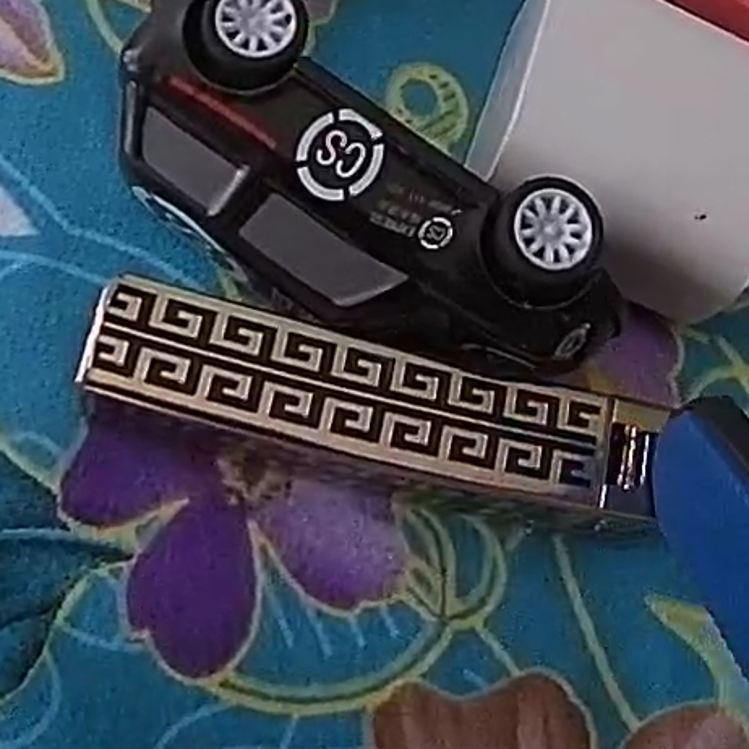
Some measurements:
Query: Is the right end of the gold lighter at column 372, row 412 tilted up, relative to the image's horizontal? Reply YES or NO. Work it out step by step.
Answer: Ends: right column 660, row 482; left column 88, row 327
Result: NO
